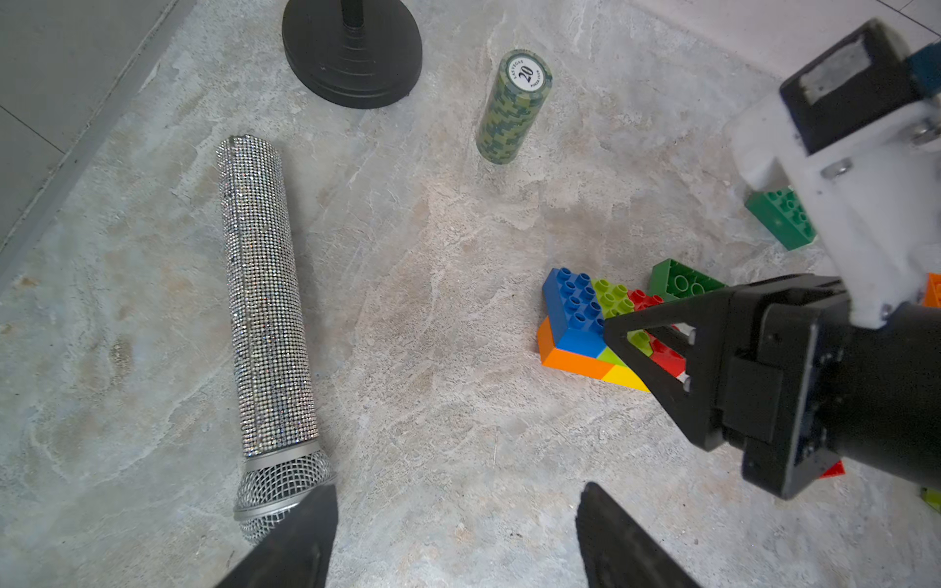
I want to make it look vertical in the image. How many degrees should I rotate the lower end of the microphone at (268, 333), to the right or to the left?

turn it left by 6°

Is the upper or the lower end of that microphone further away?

upper

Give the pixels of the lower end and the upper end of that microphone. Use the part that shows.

(288, 533) and (249, 135)

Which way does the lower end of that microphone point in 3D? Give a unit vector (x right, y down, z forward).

[0.26, 0.93, -0.28]

